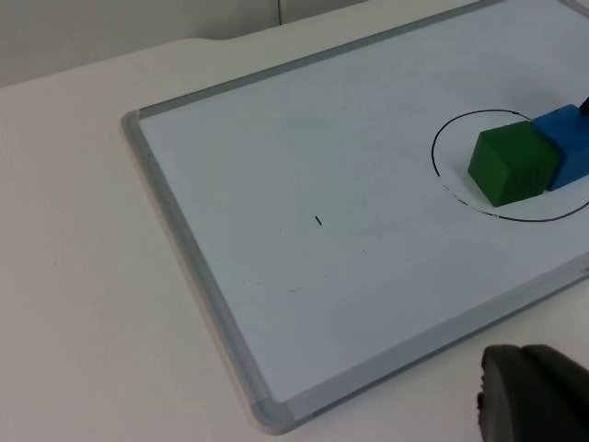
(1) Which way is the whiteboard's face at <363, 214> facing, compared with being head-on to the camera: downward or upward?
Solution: up
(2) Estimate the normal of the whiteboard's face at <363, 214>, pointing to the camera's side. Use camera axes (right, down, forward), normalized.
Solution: (-0.05, -0.66, -0.75)
